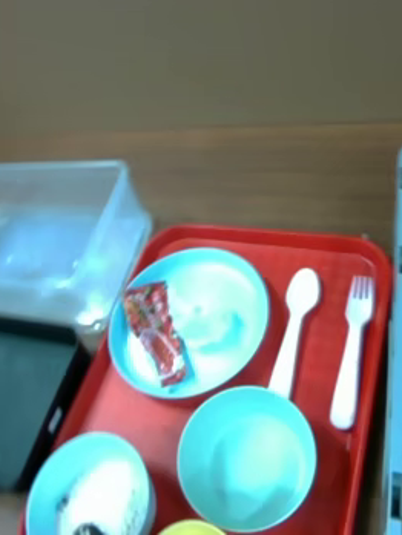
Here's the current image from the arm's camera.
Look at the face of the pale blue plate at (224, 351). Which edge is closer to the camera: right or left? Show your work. Normal (right, down, forward): (-0.32, -0.55, -0.77)
Result: The right edge.
